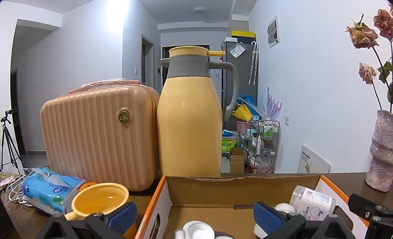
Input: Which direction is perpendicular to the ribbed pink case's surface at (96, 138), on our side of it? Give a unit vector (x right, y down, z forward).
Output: (-0.01, 0.15, -0.99)
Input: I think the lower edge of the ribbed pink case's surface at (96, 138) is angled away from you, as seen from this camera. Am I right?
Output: yes
